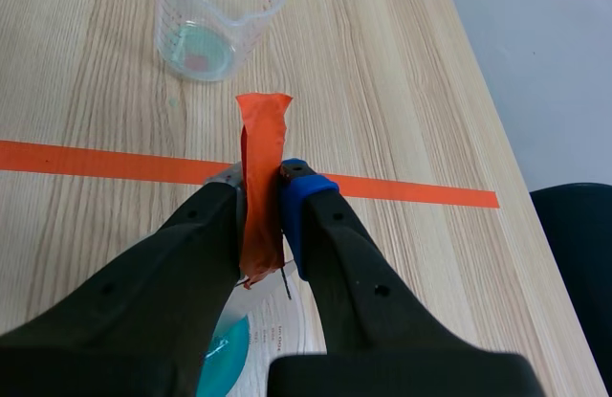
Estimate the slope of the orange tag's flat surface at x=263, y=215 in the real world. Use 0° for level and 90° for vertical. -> 38°
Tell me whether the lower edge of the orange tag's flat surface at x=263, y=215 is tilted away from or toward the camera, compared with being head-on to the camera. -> away
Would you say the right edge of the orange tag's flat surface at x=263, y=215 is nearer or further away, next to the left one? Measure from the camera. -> further away
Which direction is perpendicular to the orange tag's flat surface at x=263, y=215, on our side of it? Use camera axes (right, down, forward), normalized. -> (0.70, 0.21, -0.68)
